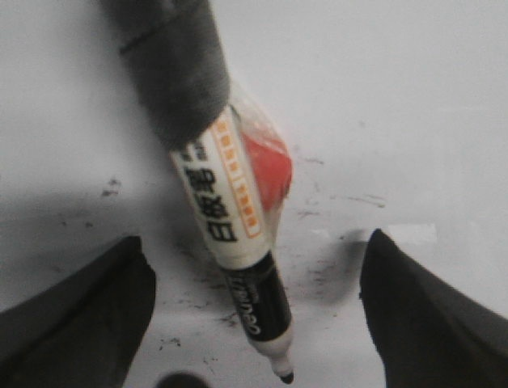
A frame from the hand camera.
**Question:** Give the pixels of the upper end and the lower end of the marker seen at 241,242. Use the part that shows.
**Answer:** 198,115 and 288,383

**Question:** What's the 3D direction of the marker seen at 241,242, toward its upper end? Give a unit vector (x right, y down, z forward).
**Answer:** (-0.24, -0.82, -0.52)

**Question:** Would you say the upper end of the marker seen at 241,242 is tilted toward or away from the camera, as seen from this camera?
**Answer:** toward

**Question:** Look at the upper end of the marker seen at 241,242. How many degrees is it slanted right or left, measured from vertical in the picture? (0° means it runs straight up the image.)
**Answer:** 19 degrees left

